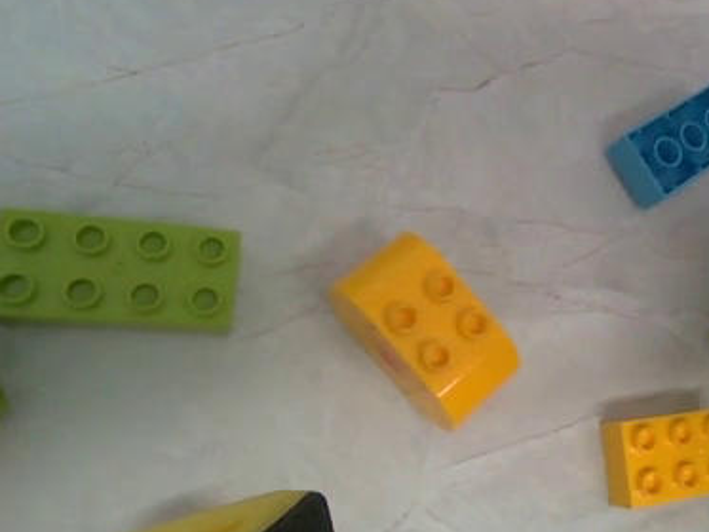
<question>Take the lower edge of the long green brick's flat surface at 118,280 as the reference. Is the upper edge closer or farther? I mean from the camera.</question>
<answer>farther</answer>
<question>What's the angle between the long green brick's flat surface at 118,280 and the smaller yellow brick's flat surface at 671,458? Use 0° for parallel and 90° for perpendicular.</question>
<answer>3°</answer>
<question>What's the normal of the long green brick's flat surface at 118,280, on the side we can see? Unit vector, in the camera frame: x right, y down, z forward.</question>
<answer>x=0.12, y=-0.22, z=-0.97</answer>
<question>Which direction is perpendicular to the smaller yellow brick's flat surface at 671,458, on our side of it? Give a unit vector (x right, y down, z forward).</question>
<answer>x=0.10, y=-0.19, z=-0.98</answer>
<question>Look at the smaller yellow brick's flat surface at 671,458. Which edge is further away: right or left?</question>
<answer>the right edge</answer>
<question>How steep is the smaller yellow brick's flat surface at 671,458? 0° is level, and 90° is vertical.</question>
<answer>3°</answer>
